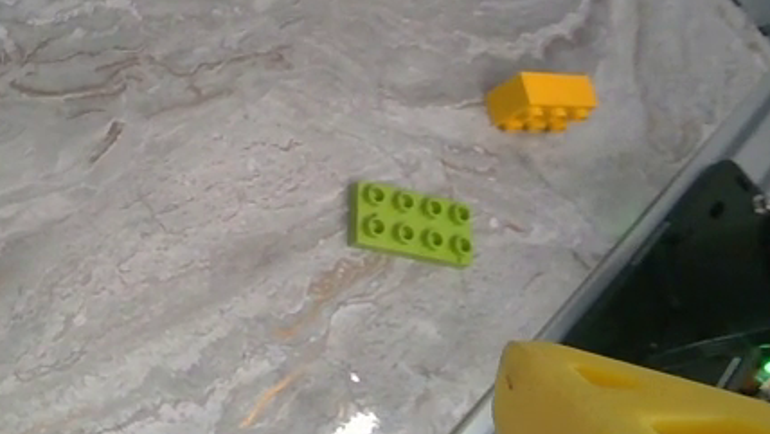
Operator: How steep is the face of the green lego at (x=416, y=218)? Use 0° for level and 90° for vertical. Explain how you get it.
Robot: Normal (right, down, forward): (0.49, -0.23, -0.84)
Up: (0.51, -0.27, -0.82)
Result: 3°
